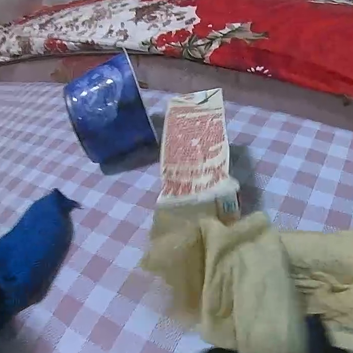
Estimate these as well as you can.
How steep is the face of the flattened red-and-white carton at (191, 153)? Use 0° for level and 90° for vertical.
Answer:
2 degrees
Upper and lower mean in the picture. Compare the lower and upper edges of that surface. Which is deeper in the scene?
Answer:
upper
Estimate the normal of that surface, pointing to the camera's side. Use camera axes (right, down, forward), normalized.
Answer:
x=-0.20, y=-0.76, z=-0.62
